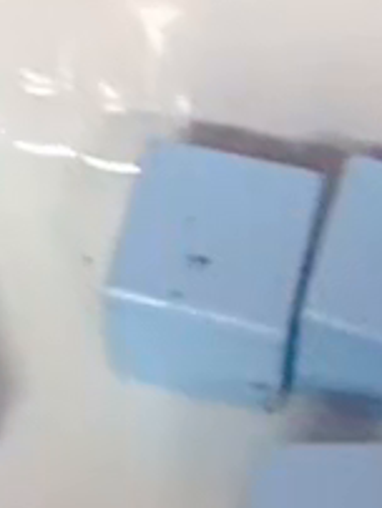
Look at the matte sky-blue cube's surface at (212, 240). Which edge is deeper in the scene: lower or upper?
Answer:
Upper.
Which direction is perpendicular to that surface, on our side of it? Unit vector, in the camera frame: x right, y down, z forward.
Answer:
[0.00, -0.45, -0.89]
